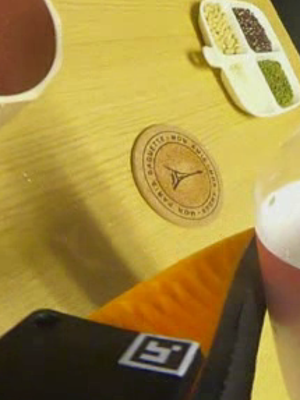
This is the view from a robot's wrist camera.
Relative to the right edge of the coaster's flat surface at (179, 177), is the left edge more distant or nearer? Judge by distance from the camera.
nearer

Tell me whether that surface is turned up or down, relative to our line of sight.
up

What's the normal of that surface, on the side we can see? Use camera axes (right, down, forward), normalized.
[0.59, -0.27, -0.76]

